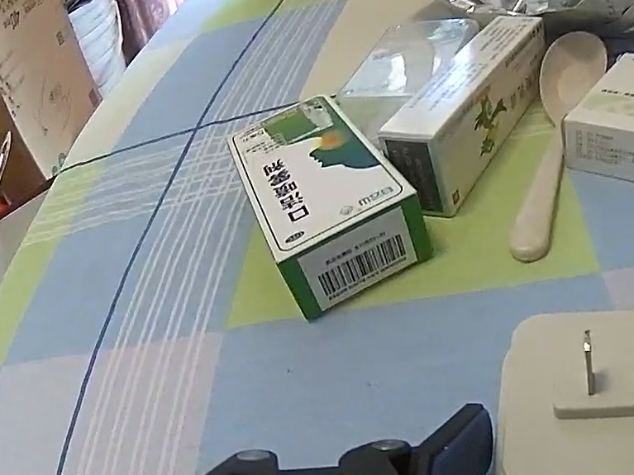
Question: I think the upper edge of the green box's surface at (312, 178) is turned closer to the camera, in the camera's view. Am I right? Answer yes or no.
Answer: no

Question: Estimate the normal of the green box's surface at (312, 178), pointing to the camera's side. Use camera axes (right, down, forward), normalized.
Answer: [-0.33, -0.74, -0.58]

